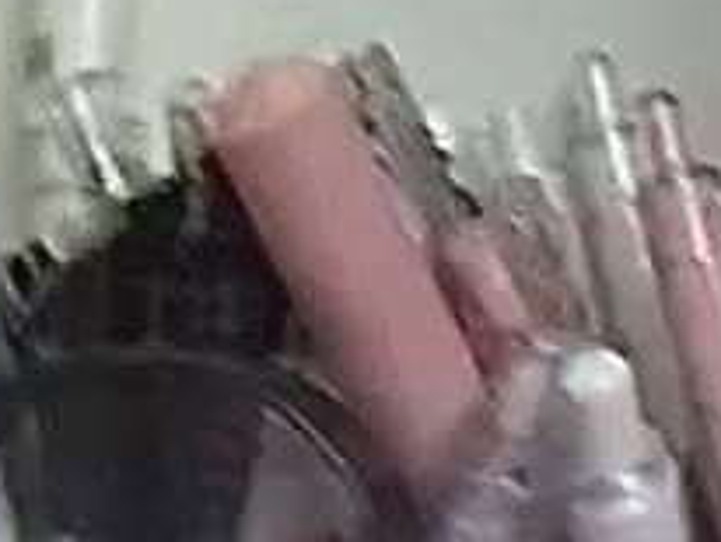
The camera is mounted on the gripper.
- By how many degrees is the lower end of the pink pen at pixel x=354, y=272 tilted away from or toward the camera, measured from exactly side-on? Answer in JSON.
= {"direction": "away", "degrees": 21}
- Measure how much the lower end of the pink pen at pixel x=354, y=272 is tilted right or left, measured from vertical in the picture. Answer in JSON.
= {"direction": "right", "degrees": 27}
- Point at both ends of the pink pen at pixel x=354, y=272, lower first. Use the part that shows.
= x=460, y=478 and x=252, y=67
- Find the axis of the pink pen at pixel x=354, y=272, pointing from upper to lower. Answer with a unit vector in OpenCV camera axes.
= (0.45, 0.82, 0.35)
